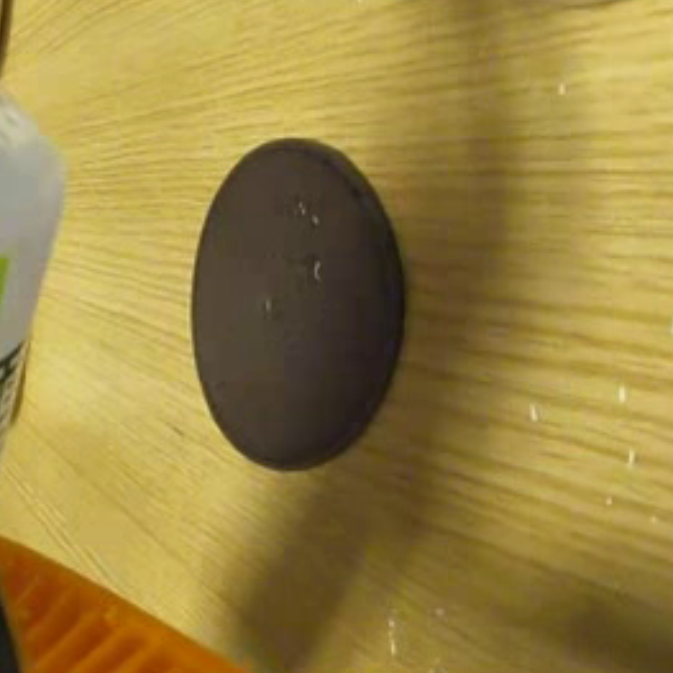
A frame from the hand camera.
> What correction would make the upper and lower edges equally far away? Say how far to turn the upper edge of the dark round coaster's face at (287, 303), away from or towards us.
turn it towards us by 4 degrees
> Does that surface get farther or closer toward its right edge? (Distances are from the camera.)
closer
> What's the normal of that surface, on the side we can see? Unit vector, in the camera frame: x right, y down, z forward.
(-0.76, -0.02, -0.65)
